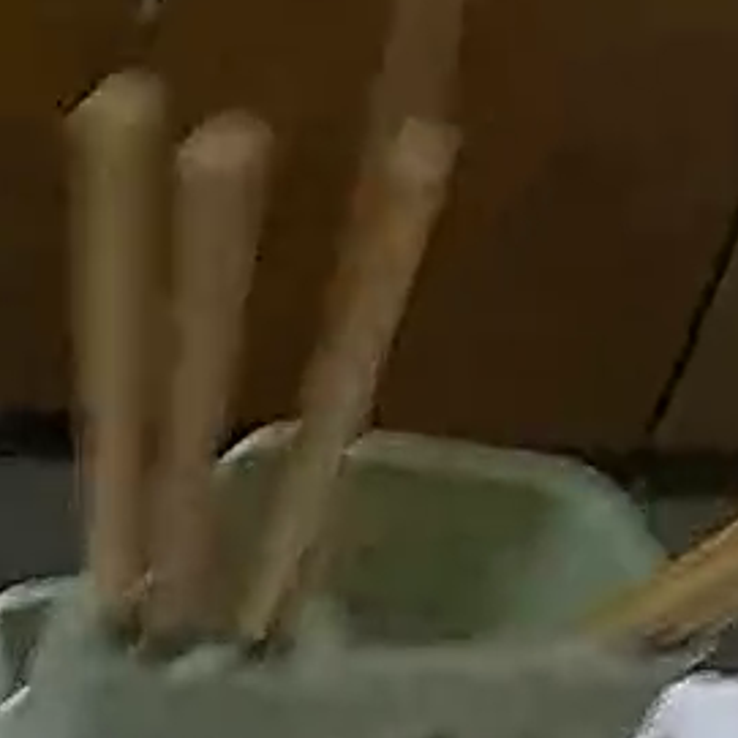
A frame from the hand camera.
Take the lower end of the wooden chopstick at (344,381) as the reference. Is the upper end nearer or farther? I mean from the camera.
nearer
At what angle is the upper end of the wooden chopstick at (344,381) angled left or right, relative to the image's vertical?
18 deg right
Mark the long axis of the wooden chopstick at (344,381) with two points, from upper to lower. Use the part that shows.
(424,117) and (254,643)
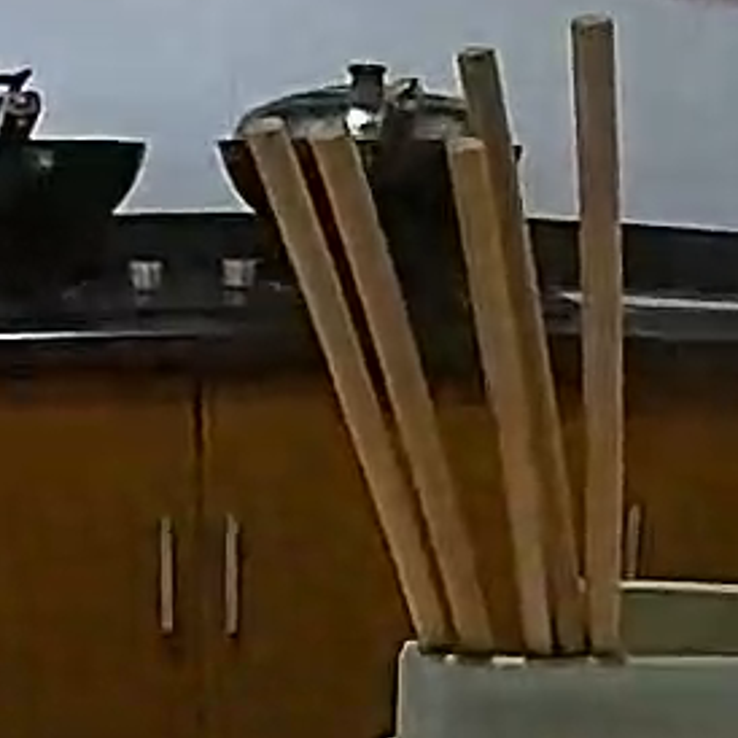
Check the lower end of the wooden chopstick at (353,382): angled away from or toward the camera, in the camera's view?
away from the camera
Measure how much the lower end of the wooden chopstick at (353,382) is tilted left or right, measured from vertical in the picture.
18 deg right
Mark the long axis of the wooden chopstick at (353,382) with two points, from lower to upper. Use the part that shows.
(437,646) and (263,121)
